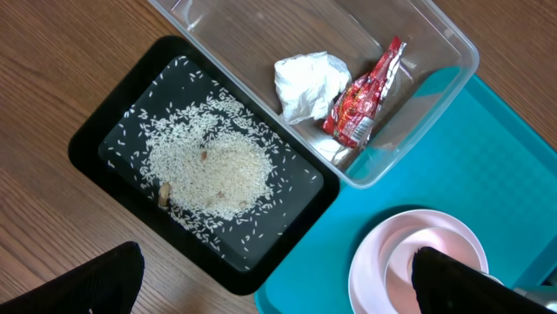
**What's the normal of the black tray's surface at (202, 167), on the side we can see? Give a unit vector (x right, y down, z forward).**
x=0.06, y=0.04, z=-1.00

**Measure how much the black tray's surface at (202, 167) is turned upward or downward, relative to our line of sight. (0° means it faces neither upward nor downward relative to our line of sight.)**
Down by 5°.

